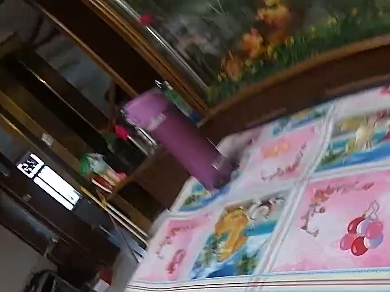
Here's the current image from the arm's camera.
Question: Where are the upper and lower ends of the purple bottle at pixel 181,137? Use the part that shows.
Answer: 137,93 and 225,183

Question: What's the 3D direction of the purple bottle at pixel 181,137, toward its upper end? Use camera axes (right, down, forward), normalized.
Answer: [-0.66, -0.73, -0.18]

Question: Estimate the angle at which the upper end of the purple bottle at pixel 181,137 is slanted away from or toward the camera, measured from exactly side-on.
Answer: Toward by 8 deg.

